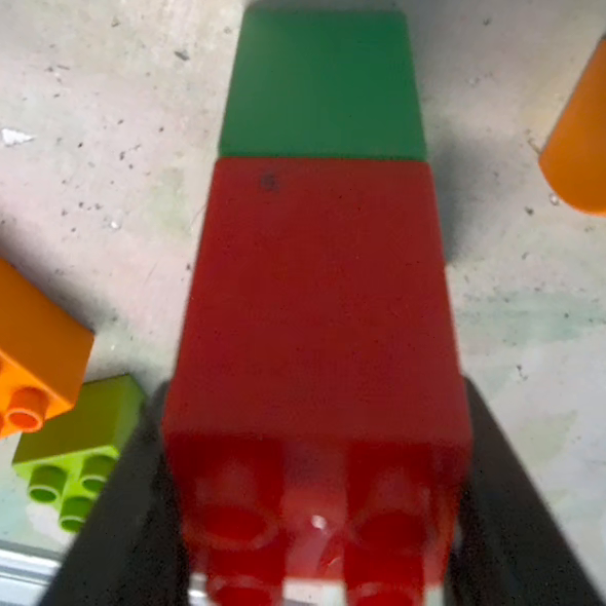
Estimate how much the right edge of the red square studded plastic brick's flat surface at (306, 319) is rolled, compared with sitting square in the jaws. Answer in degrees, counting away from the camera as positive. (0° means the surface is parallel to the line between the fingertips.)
-3
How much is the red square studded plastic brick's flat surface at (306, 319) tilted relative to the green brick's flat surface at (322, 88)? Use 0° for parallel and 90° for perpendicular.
2°
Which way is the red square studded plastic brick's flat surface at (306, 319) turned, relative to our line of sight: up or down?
up
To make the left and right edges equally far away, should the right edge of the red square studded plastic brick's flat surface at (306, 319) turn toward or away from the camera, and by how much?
turn it away from the camera by 2°
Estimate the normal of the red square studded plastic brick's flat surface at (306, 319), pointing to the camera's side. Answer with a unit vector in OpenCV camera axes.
[-0.04, -0.61, -0.79]
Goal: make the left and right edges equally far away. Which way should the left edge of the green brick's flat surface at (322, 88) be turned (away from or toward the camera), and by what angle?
turn it away from the camera by 1°
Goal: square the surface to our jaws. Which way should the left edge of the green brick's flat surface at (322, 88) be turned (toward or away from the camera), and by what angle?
turn it toward the camera by 1°
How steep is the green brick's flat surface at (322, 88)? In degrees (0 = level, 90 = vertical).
89°
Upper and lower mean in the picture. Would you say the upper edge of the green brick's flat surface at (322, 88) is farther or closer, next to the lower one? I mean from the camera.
farther
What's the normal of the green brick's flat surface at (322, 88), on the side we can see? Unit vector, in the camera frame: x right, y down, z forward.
[0.00, -0.59, -0.80]
